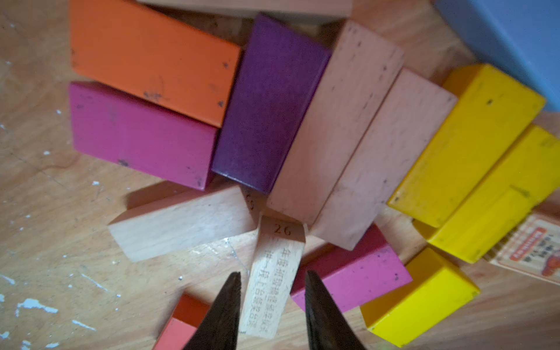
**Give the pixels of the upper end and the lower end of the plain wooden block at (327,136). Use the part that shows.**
(381,33) and (285,217)

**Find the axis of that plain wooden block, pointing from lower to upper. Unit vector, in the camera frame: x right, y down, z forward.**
[0.42, -0.84, -0.36]

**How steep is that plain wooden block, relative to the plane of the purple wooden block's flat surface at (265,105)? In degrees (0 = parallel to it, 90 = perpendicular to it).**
1°.

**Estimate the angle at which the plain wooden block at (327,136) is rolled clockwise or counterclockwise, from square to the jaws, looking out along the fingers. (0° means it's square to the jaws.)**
CW by 24°.

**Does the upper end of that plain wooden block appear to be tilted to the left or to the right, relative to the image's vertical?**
Right.

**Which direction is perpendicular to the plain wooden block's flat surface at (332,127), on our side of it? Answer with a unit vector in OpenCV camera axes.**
[-0.05, 0.37, -0.93]

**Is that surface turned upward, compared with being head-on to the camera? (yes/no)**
No.

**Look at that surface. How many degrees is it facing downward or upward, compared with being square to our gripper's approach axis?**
Up by 6°.

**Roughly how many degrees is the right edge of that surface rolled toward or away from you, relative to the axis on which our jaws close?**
Toward by 4°.

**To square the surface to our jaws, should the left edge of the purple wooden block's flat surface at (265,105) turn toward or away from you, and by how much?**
Turn it toward me by 2°.

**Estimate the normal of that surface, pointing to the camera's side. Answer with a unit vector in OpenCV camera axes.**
[-0.02, 0.37, -0.93]

